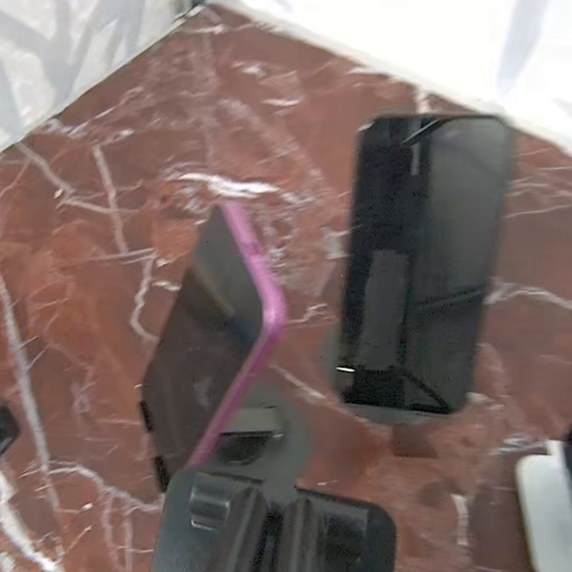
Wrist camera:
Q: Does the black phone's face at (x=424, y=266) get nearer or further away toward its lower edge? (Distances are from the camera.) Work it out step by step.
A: Normal (right, down, forward): x=-0.11, y=0.30, z=-0.95
Result: Further away
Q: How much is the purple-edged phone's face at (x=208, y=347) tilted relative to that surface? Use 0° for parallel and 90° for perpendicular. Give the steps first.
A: Normal (right, down, forward): x=-0.83, y=-0.01, z=-0.56
Other normal: x=-0.11, y=0.30, z=-0.95
Result: 52°
